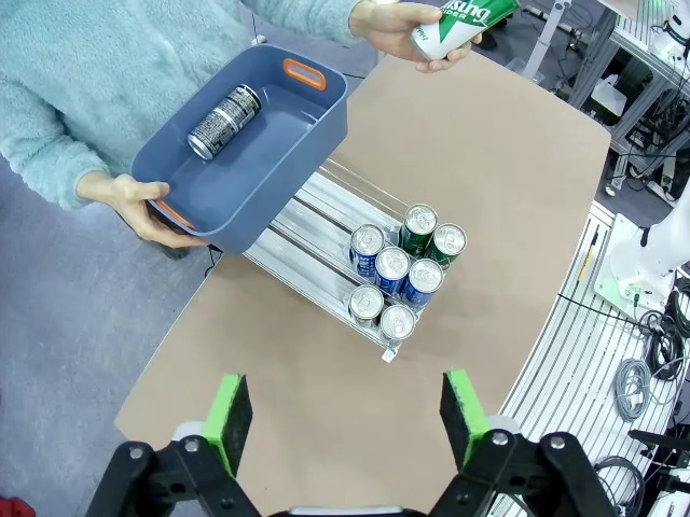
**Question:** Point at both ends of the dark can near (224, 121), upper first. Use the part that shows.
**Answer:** (255, 92) and (195, 152)

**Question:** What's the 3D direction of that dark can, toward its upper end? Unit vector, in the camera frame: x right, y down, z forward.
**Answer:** (0.58, -0.78, 0.25)

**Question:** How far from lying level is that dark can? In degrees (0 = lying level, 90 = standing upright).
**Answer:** 2°

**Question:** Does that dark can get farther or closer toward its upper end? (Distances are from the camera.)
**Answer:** farther

